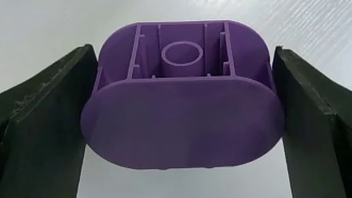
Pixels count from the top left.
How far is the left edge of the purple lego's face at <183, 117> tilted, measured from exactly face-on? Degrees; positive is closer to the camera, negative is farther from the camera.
-2
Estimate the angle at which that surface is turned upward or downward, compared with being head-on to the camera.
Downward by 38 degrees
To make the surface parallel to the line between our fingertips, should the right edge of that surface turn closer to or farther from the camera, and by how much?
Turn it closer to the camera by 1 degree
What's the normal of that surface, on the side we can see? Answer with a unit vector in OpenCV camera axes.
(-0.04, 0.59, -0.81)
